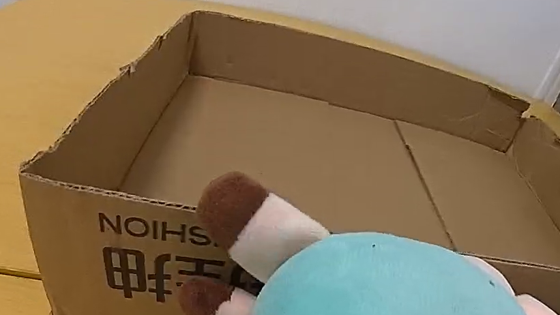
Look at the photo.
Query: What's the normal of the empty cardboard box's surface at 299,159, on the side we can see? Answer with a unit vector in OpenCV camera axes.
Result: (0.24, -0.83, -0.50)
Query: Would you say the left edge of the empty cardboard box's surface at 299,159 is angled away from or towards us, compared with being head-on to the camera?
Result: towards
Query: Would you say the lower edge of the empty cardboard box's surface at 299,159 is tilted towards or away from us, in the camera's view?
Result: towards
